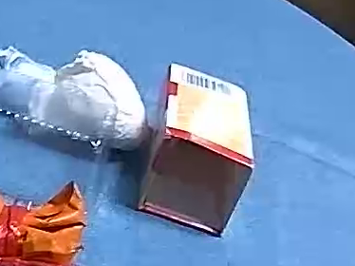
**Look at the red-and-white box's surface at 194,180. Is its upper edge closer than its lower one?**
yes

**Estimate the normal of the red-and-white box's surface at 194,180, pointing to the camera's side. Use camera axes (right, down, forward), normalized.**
x=-0.01, y=0.48, z=-0.88

